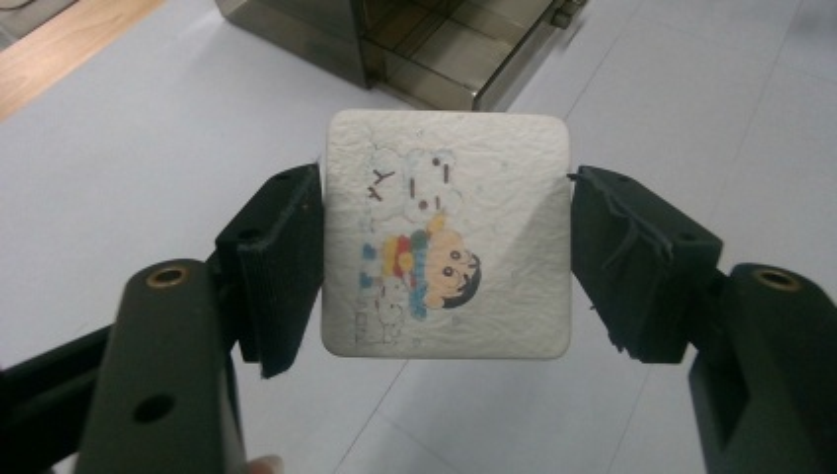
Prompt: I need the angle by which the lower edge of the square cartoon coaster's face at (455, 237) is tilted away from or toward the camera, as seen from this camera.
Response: 8° toward

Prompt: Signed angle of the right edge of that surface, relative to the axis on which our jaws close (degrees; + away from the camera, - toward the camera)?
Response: 2

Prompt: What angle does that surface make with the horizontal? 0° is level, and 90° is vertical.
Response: 20°

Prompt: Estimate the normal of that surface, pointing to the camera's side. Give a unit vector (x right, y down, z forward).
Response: [0.04, -0.13, -0.99]

